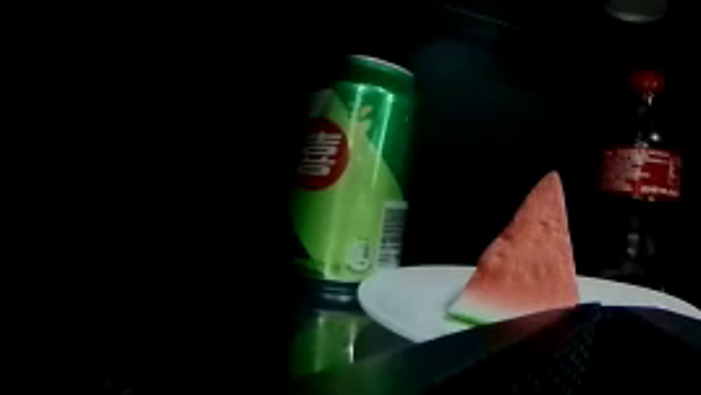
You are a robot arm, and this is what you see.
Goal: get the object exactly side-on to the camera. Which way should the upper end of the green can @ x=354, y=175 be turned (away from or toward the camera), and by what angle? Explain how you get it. Ends: upper x=376, y=59; lower x=341, y=296
Axis, lower to upper (right, down, forward): x=0.13, y=-0.99, z=0.04
Result: turn it toward the camera by 6 degrees
